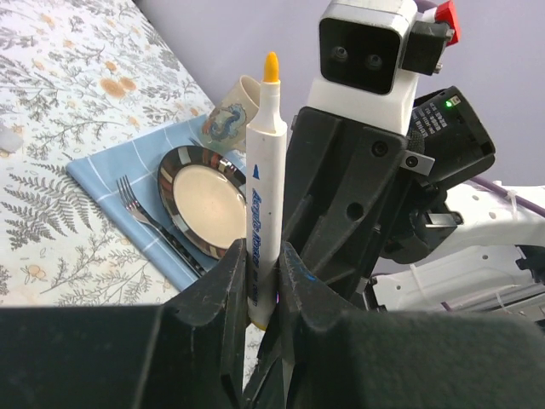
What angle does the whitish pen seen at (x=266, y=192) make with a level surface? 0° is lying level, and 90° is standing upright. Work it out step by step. Ends: upper (x=269, y=52); lower (x=262, y=329)
Axis, lower to upper (right, down, forward): [0.03, -0.87, -0.49]
Up: [0.68, -0.52, -0.52]
Result: 46°
